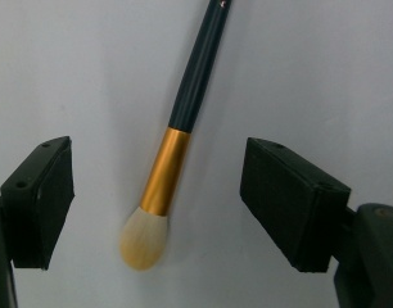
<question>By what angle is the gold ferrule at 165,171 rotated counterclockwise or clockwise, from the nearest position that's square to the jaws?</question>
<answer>CW by 18°</answer>
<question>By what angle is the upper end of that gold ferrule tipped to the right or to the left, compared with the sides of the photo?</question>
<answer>Right by 20°</answer>
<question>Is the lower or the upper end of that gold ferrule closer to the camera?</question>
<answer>Upper</answer>
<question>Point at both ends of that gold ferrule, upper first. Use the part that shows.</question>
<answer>180,130 and 150,213</answer>
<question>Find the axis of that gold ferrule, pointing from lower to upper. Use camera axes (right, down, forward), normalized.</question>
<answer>(0.34, -0.93, -0.12)</answer>
